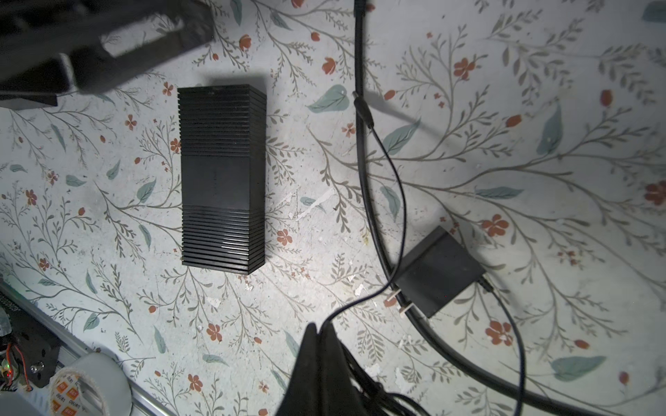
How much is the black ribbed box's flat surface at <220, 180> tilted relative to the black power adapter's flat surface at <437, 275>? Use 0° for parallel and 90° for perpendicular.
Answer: 1°
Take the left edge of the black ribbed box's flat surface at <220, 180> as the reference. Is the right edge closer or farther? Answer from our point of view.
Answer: closer
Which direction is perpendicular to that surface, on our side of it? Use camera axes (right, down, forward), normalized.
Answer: (-0.19, 0.12, -0.98)
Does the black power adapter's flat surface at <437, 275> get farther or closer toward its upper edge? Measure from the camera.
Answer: closer
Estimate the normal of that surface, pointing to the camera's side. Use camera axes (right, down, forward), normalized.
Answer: (-0.20, 0.12, -0.97)
